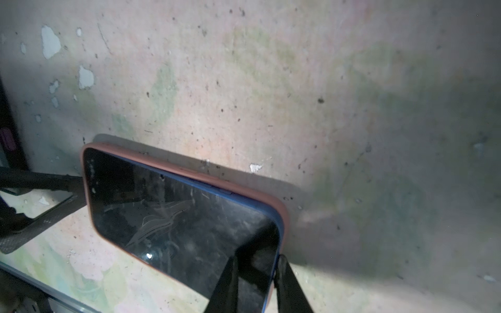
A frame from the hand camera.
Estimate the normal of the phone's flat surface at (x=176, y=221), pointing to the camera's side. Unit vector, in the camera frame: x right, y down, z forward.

x=-0.34, y=0.21, z=-0.92

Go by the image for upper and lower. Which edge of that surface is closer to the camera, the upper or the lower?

upper

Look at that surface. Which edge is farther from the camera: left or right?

left

